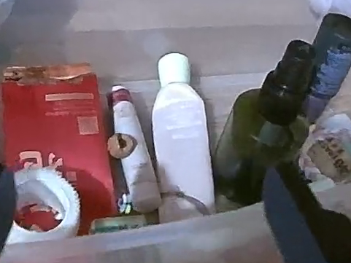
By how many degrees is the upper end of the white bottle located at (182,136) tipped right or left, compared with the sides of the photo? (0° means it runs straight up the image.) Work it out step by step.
Ends: upper (171,52); lower (192,219)
Result: Left by 7°.
